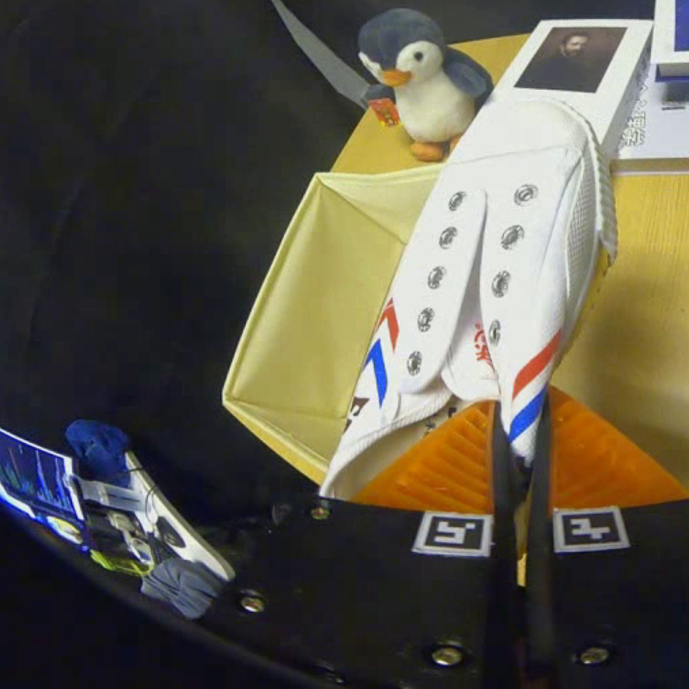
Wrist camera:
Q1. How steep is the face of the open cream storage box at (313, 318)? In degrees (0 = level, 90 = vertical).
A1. 86 degrees

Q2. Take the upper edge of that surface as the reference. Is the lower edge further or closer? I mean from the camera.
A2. further

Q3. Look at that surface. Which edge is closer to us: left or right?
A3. the left edge

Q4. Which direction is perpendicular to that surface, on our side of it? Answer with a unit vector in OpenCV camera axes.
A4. [0.60, 0.22, -0.77]

